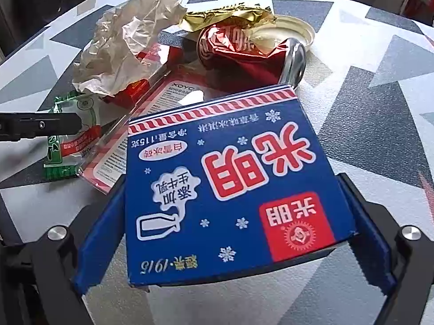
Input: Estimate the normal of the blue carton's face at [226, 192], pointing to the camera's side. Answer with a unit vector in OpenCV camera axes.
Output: [-0.13, -0.51, -0.85]
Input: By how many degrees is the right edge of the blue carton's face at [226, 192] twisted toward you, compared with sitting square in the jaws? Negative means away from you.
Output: 5
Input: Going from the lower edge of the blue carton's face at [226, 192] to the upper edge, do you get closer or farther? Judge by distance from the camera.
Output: farther
